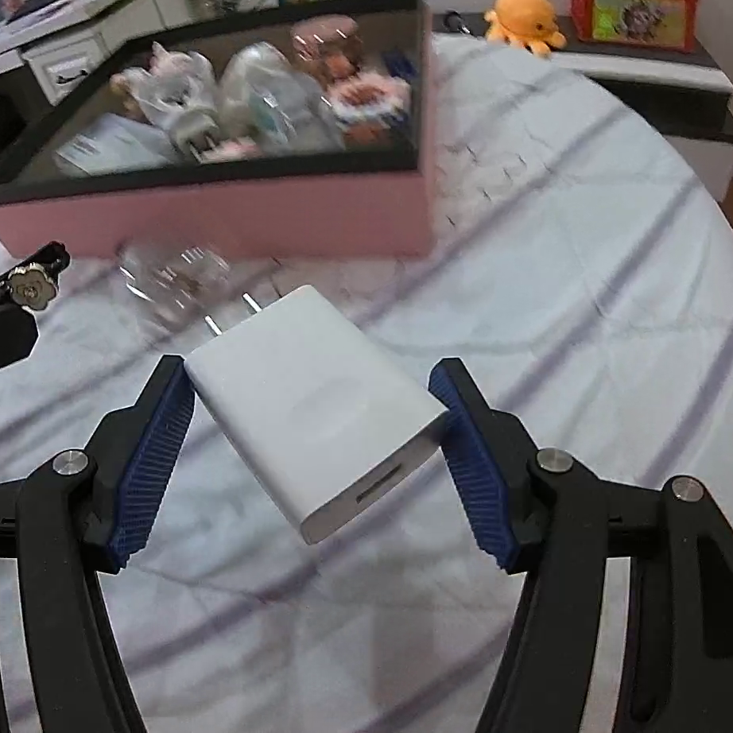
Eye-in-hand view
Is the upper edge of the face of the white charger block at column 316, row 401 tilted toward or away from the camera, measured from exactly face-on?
away
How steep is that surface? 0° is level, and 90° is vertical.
5°
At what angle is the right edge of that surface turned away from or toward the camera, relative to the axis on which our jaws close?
8° toward
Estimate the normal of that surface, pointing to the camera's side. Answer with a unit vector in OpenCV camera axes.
[-0.05, -0.53, -0.85]
